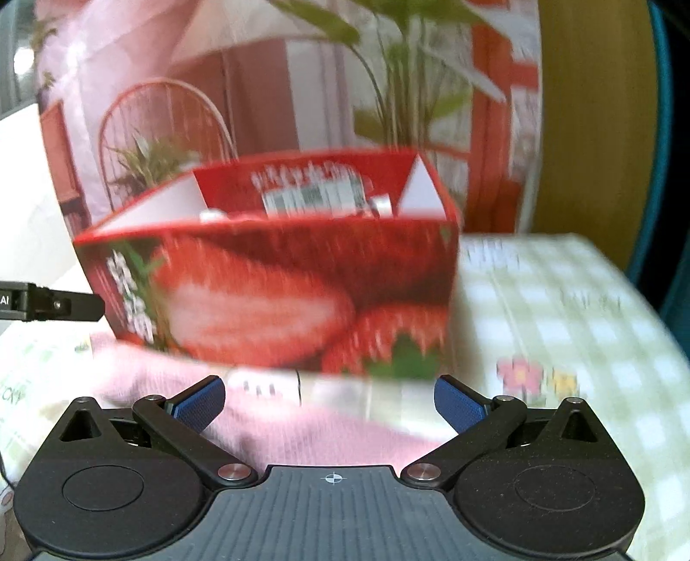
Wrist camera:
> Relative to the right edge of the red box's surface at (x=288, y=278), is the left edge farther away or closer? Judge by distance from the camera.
Farther away.
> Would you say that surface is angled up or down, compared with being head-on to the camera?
Down.
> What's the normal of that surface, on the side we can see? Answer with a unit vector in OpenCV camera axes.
x=-0.14, y=0.53, z=-0.84
